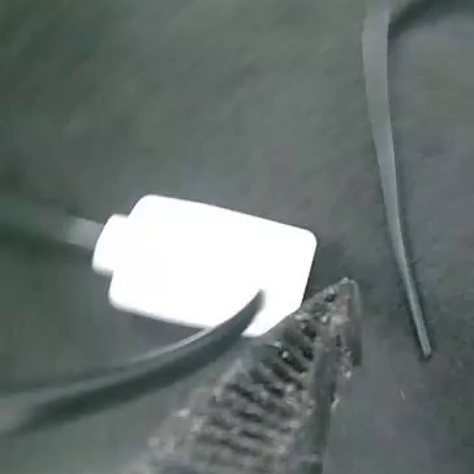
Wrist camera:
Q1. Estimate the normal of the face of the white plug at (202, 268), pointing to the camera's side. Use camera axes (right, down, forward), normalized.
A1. [-0.08, -0.02, -1.00]

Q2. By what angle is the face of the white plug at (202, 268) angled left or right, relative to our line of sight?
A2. Left by 8 degrees

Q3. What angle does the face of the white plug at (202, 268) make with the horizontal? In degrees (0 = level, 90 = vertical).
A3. 2 degrees

